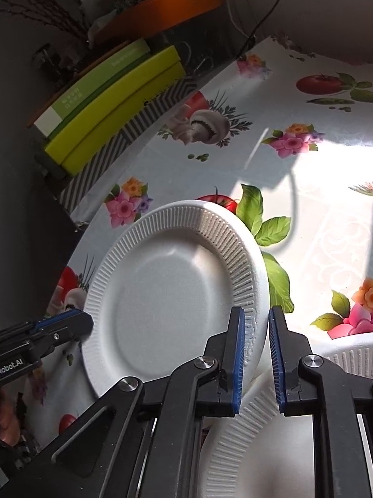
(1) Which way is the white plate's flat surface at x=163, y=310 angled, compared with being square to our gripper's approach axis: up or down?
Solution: Up
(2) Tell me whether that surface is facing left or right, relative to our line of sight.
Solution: Left
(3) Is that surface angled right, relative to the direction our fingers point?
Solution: No
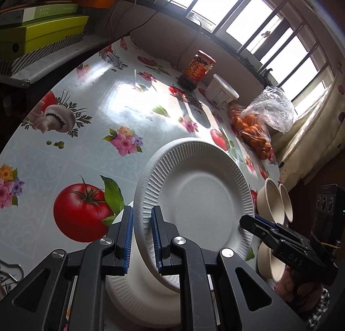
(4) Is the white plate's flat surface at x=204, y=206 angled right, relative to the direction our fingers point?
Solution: Yes
